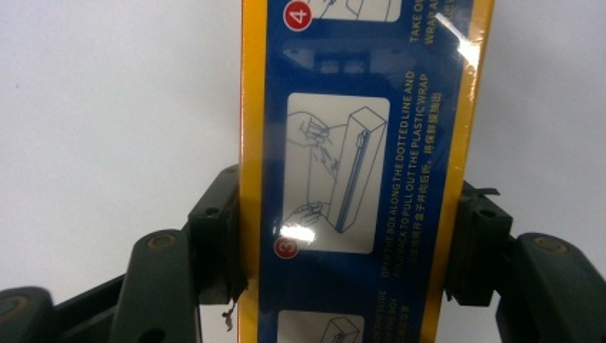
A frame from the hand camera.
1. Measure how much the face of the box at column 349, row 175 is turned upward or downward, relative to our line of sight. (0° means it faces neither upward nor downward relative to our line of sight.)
downward by 13°
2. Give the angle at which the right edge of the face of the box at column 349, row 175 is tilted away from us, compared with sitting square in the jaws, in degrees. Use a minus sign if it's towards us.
-3
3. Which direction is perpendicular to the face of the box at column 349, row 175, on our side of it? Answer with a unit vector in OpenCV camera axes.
x=-0.05, y=0.21, z=-0.98
